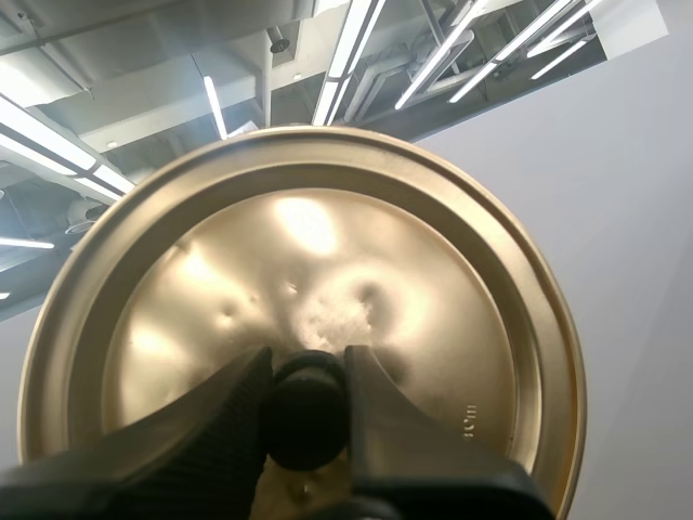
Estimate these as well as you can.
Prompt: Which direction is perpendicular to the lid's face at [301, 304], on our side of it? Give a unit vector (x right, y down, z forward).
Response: [0.04, -0.11, -0.99]

